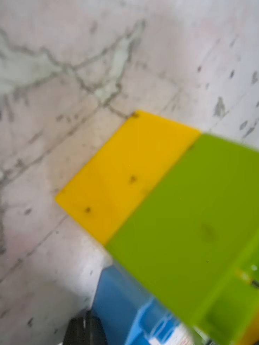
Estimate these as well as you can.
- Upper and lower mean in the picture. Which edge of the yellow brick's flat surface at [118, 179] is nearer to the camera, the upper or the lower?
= lower
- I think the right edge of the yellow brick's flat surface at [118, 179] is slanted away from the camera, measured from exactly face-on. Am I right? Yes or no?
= no
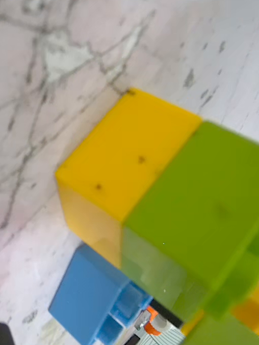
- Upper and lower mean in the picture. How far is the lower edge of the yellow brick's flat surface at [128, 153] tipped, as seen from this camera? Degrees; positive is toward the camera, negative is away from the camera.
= 33
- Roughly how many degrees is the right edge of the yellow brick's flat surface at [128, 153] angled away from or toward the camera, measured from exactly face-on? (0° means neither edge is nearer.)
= away by 1°
